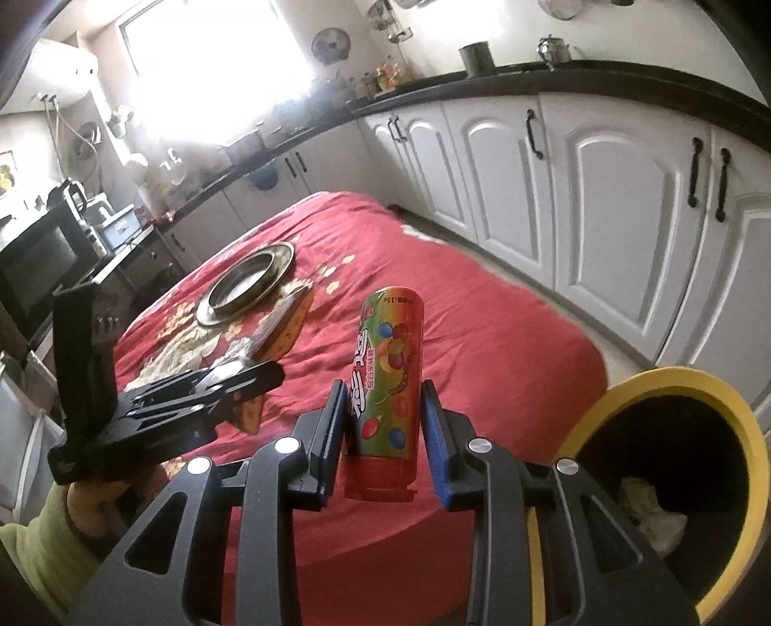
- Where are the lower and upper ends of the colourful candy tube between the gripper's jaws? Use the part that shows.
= (x=380, y=502) and (x=394, y=286)
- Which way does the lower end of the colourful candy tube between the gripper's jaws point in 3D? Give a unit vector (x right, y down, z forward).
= x=-0.07, y=0.85, z=-0.53
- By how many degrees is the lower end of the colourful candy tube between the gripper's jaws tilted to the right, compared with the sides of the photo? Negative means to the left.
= -4
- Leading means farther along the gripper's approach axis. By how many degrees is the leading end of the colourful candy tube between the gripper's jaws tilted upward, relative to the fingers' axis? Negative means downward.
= 44
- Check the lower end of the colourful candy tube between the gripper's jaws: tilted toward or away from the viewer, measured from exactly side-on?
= toward
